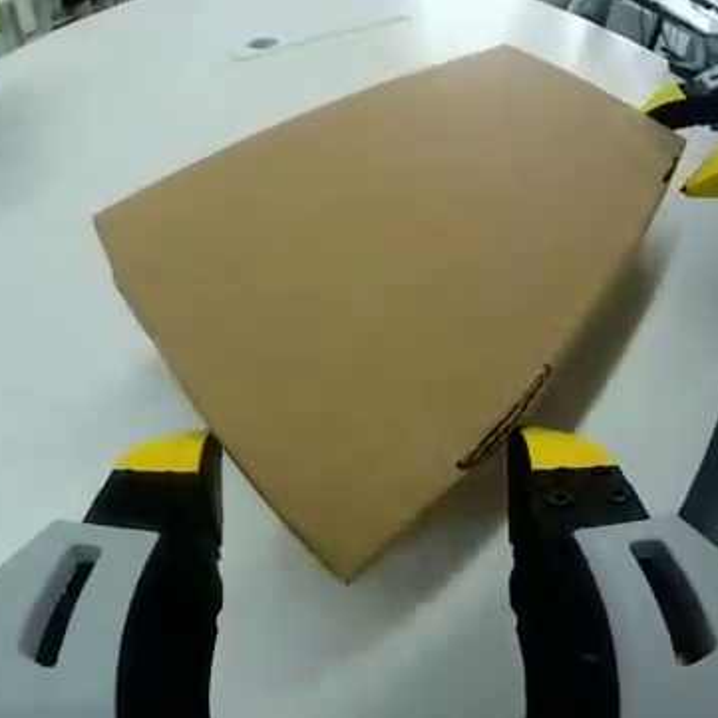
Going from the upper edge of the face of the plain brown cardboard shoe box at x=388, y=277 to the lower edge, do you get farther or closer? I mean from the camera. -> Closer.
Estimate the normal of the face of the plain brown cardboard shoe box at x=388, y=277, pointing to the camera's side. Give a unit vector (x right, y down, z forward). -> x=0.03, y=-0.44, z=-0.90
